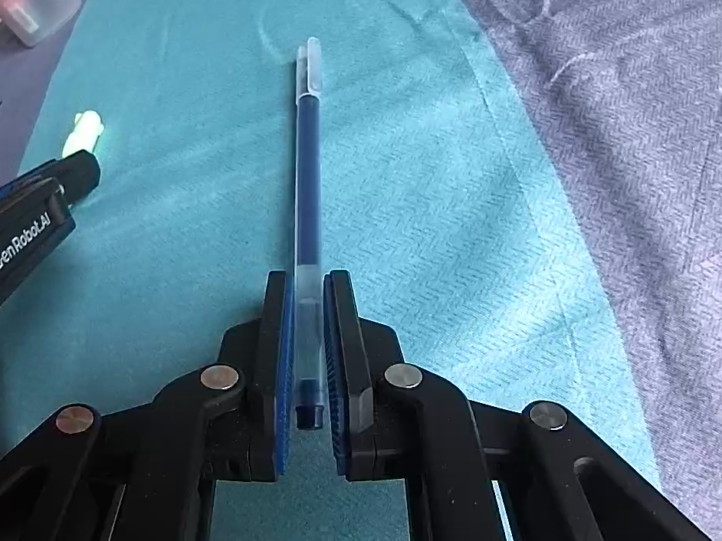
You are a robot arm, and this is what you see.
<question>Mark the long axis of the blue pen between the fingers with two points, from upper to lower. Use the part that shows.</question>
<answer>(307, 37) and (308, 429)</answer>
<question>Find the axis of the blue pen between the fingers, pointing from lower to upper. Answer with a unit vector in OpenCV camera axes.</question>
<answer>[-0.06, -0.90, 0.42]</answer>
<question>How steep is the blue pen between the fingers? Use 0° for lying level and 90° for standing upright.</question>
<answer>2 deg</answer>
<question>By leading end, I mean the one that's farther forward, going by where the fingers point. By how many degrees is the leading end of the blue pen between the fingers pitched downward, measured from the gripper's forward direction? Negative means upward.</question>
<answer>-37</answer>
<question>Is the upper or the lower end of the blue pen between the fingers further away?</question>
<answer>upper</answer>
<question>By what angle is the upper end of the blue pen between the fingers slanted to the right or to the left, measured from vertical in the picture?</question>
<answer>0 deg</answer>
